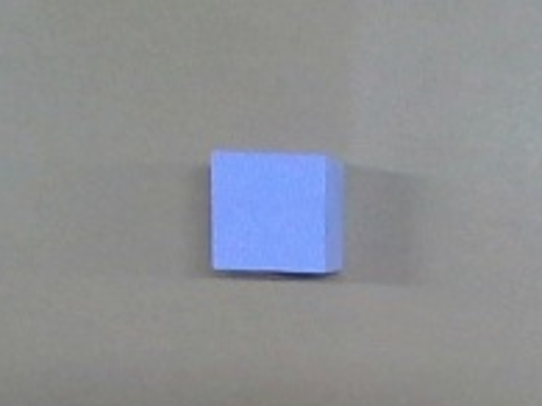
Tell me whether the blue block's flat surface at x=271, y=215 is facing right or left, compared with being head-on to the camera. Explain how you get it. Normal (right, down, forward): (-0.25, -0.01, -0.97)
Result: left
